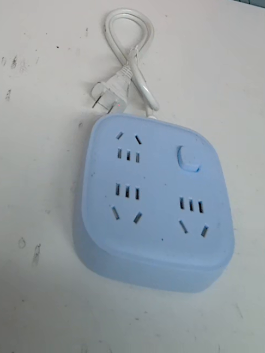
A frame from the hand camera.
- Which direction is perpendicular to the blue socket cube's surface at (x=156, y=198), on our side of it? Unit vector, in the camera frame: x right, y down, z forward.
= x=0.27, y=-0.54, z=-0.80
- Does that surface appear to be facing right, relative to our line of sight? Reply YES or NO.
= YES
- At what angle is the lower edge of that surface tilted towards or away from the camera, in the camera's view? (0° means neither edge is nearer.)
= 32° towards the camera
